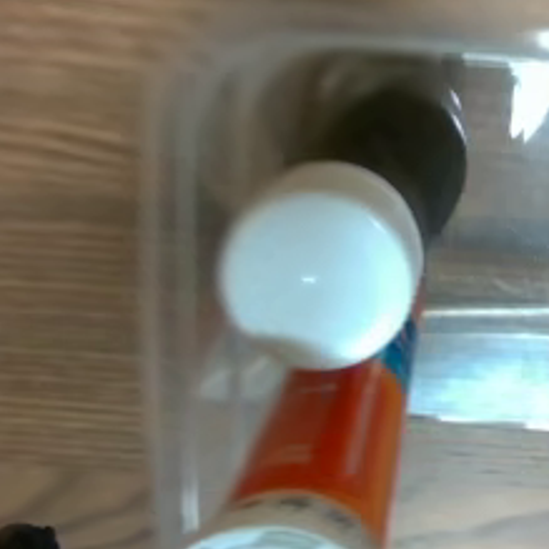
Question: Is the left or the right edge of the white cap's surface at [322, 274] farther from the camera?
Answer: The left edge.

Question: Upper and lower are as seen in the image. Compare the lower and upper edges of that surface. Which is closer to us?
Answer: The upper edge.

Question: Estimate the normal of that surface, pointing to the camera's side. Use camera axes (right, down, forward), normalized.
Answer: (-0.25, 0.30, -0.92)

